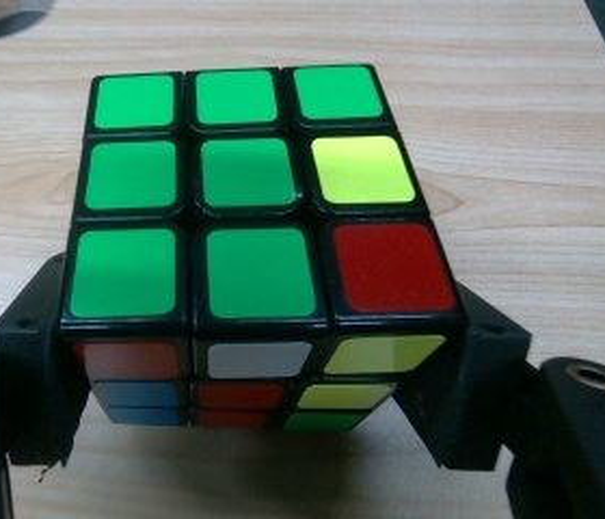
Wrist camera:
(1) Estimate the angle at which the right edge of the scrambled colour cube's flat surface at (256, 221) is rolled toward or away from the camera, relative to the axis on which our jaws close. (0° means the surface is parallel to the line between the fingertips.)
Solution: Toward by 4°
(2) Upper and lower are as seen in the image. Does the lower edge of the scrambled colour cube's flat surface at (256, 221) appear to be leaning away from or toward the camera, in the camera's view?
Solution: Toward
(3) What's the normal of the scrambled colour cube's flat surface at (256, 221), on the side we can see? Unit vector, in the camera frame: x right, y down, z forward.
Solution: (0.15, -0.49, -0.86)
